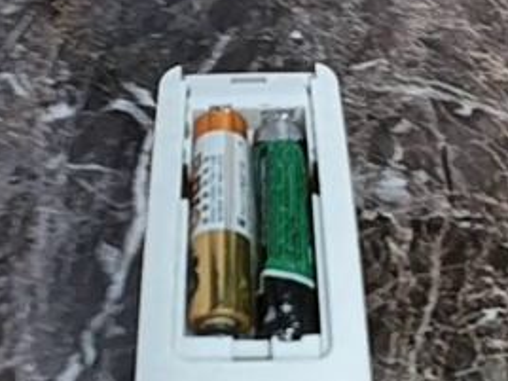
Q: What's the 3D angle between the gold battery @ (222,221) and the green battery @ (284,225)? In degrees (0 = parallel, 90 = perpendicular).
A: 2 deg.
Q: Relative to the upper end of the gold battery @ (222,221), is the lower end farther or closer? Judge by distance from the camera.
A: Closer.
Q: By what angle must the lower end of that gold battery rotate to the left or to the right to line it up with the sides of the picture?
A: Turn it 1 deg to the left.
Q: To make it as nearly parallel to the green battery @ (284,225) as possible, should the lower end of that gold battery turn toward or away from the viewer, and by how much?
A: Turn it 1 deg toward the viewer.
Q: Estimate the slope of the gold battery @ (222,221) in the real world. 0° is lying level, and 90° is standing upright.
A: 4 deg.
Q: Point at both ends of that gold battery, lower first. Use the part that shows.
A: (223,334) and (220,108)
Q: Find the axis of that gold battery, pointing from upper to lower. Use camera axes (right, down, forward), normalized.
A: x=0.04, y=0.82, z=-0.57
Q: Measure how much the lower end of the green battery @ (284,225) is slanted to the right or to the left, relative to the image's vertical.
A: 2 deg to the right.
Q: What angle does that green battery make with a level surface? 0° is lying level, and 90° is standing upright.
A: 5 deg.
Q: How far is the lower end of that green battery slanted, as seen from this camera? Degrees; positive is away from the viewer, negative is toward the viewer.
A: -34
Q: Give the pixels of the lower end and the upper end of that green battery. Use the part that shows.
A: (288,338) and (280,112)
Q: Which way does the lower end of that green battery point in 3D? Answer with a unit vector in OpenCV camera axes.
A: x=0.01, y=0.81, z=-0.59
